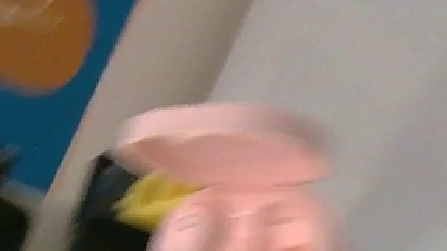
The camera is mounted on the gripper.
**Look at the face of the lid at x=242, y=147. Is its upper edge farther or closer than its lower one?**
Closer.

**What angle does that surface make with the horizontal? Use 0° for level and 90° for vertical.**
85°.

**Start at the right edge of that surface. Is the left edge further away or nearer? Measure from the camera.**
Further away.

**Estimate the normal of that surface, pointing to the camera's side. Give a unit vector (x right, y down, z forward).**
x=-0.26, y=0.85, z=-0.46

